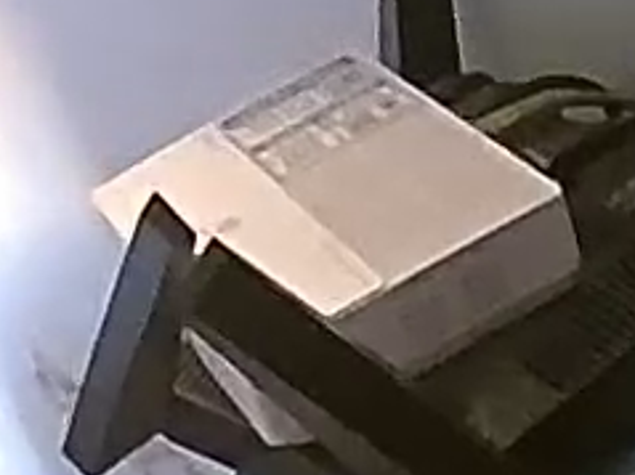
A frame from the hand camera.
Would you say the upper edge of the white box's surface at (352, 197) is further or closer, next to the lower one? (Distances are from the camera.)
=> Further
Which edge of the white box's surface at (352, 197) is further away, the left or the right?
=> Left
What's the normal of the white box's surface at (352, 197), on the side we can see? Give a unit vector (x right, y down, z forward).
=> x=-0.32, y=-0.81, z=-0.50
